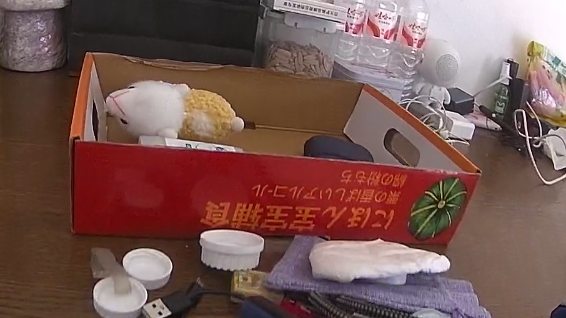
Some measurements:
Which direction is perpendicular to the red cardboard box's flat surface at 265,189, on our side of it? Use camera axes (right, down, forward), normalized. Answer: (0.31, 0.48, -0.82)
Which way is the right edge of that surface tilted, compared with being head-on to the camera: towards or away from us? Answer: away from us
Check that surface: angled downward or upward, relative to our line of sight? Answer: downward
